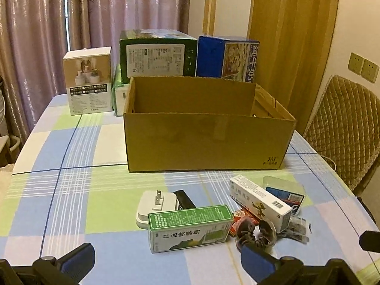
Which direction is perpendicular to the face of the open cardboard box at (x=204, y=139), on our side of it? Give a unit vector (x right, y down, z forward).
(0.16, 0.57, -0.81)
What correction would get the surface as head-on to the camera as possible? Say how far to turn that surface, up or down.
Turn it 35° up.
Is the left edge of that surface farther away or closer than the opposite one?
Closer.
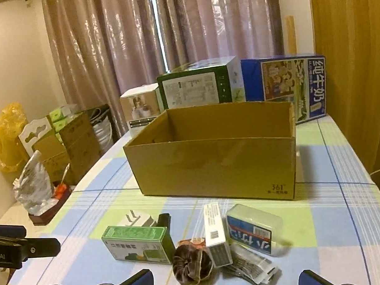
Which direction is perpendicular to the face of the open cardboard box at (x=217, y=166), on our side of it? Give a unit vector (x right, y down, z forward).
(-0.33, 0.47, -0.82)
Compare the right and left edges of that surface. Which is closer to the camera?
The right edge.
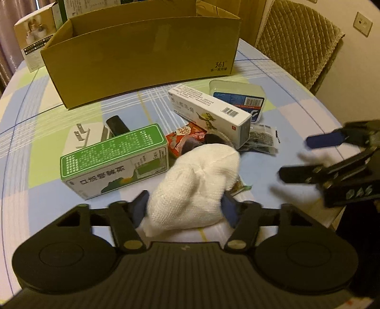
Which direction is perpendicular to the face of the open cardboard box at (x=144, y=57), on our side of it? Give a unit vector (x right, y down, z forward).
(0.36, 0.82, -0.44)
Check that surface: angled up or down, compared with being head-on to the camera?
Down.
